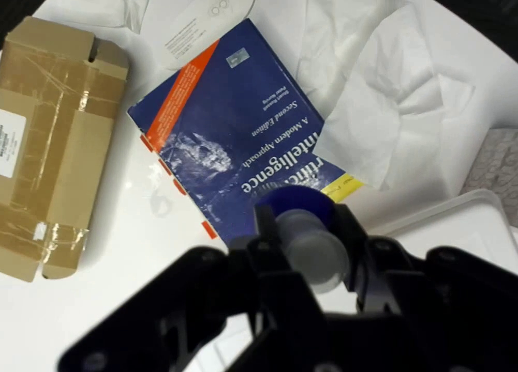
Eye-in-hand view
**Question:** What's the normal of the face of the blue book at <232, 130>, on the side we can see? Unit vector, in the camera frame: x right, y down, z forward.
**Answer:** (0.04, 0.08, -1.00)

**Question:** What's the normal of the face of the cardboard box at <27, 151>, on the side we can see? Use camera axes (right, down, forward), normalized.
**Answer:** (-0.08, 0.07, -0.99)

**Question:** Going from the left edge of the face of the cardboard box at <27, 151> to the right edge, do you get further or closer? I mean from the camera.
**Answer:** closer

